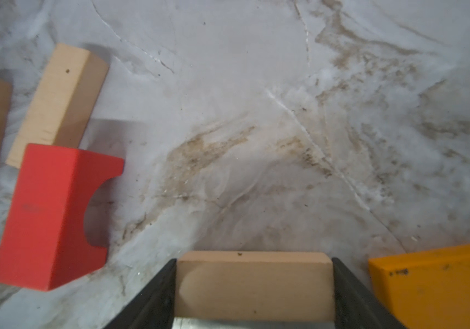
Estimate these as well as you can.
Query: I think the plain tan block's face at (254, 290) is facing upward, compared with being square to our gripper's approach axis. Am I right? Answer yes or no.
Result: yes
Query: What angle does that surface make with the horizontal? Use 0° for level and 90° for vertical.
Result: 3 deg
